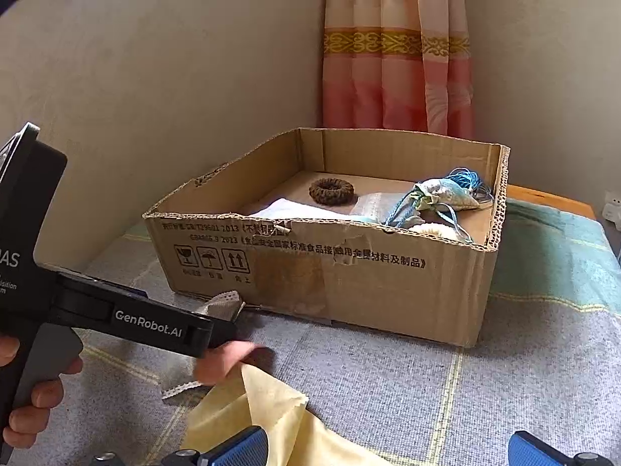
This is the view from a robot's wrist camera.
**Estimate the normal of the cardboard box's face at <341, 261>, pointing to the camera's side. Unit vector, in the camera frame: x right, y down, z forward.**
[-0.42, 0.47, -0.77]

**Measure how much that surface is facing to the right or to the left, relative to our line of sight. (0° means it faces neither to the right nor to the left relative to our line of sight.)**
left by 25°

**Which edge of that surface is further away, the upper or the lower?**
lower

